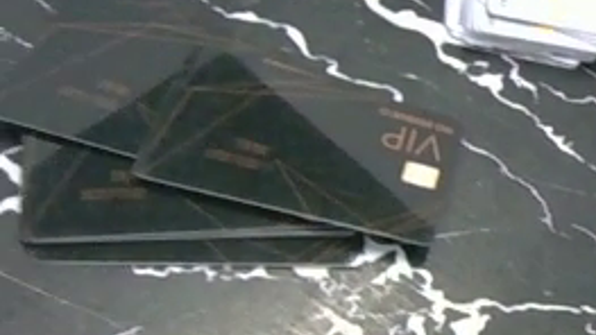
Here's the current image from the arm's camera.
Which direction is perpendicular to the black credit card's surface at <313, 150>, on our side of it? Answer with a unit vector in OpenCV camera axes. x=0.09, y=-0.48, z=-0.87
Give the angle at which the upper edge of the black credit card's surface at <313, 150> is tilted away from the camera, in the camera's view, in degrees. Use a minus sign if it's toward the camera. 30
